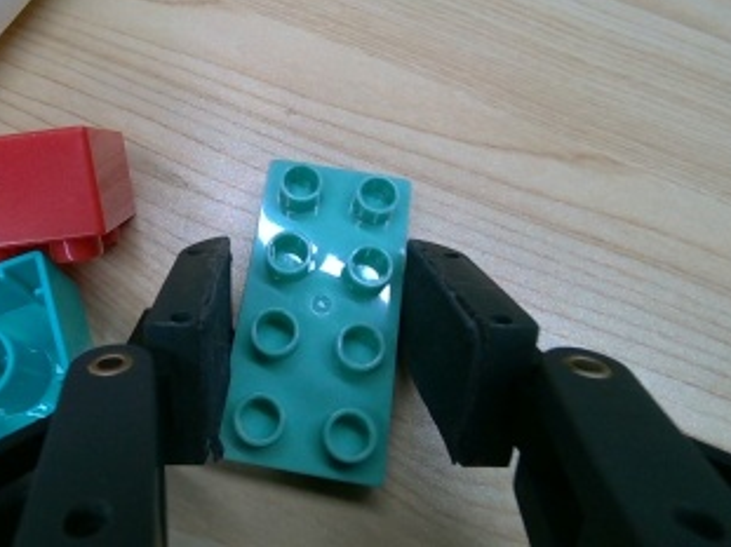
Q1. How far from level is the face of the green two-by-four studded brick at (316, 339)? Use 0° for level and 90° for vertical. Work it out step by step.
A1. Normal (right, down, forward): (0.18, -0.32, -0.93)
Up: (0.17, -0.33, -0.93)
Result: 0°.

